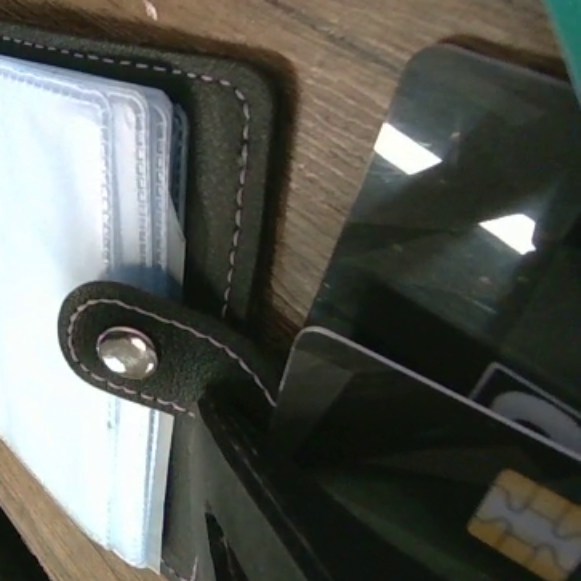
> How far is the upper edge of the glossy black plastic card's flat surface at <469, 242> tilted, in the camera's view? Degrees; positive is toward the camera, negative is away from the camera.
21
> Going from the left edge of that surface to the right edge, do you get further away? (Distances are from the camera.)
No.
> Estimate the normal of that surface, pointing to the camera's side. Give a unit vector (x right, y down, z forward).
(-0.56, 0.38, -0.73)
